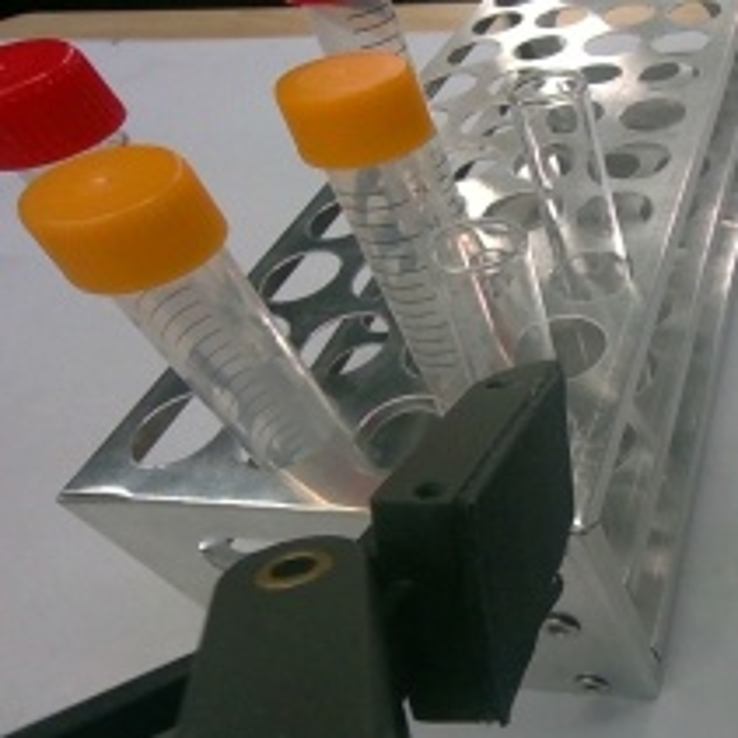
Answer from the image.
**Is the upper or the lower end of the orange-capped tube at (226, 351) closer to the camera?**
upper

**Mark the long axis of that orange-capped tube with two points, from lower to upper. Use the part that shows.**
(355, 506) and (67, 162)

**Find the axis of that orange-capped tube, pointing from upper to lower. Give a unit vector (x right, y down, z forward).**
x=0.38, y=0.66, z=0.65

